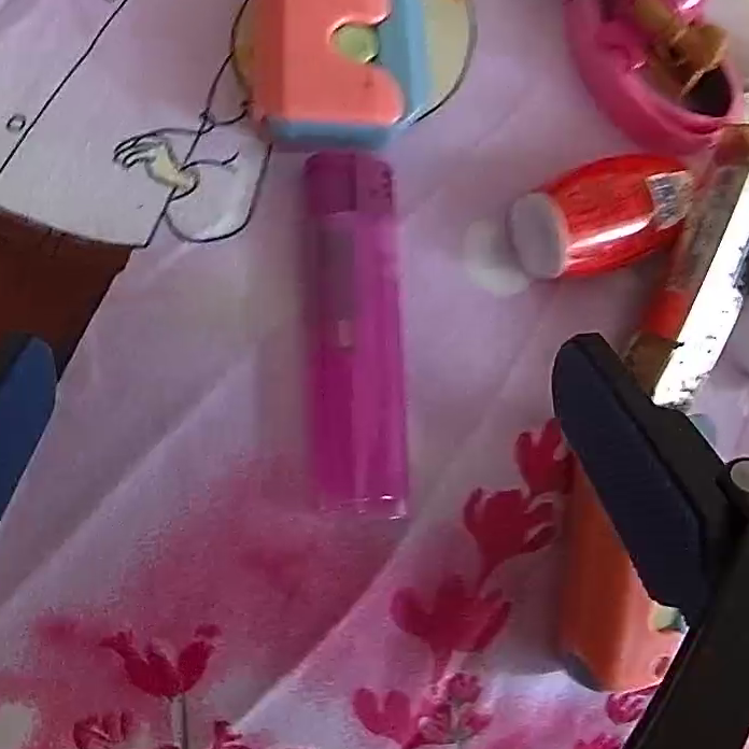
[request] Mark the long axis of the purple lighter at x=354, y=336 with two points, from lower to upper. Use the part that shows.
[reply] x=361, y=520 and x=344, y=151
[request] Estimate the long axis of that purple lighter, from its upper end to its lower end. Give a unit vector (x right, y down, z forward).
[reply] (0.05, 1.00, -0.01)
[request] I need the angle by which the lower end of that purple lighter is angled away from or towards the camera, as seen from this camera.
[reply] 4 degrees towards the camera
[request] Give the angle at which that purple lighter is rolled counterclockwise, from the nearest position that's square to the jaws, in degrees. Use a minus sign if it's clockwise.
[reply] 2
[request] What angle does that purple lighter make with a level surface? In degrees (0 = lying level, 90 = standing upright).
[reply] 1 degree
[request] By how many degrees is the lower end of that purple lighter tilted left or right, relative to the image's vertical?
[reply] 3 degrees right
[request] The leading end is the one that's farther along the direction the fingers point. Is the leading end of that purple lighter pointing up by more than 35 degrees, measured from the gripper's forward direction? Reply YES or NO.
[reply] YES
